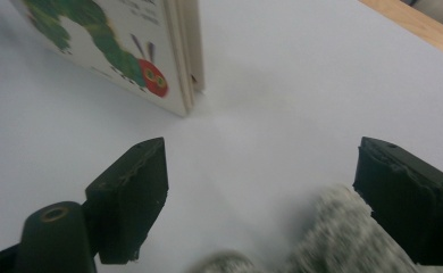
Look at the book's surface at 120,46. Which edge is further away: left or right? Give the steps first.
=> Normal (right, down, forward): x=-0.50, y=0.73, z=-0.47
Result: Left.
